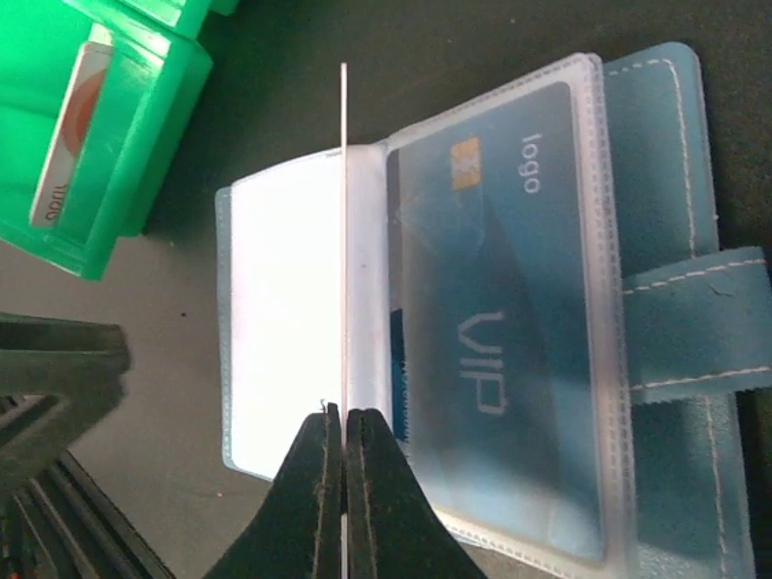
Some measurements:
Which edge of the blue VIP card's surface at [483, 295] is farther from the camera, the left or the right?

Left.

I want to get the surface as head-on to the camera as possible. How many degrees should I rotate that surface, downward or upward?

Turn it 2° down.

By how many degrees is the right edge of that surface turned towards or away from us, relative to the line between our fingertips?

50° towards.

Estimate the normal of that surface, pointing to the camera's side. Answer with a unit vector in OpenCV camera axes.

[-0.70, -0.05, -0.72]

